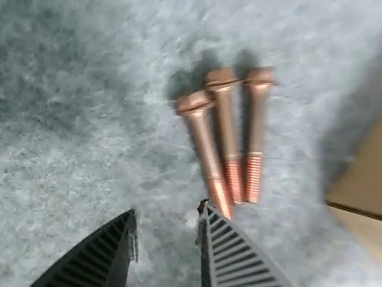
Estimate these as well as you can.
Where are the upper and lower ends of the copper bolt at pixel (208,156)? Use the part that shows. (191,93) and (226,218)
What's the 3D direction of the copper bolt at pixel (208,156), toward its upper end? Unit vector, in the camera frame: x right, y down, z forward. [-0.28, -0.93, -0.26]
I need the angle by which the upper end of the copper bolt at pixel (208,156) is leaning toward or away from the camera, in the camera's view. 19° toward the camera
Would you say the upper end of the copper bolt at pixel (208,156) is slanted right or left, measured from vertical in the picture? left
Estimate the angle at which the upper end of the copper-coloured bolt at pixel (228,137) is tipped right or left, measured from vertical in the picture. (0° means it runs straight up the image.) 7° left
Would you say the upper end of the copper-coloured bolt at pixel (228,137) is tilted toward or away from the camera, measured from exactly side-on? toward the camera
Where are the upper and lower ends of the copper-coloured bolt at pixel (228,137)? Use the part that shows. (219,69) and (236,203)
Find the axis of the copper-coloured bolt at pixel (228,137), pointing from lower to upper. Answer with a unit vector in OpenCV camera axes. [-0.16, -0.97, -0.20]
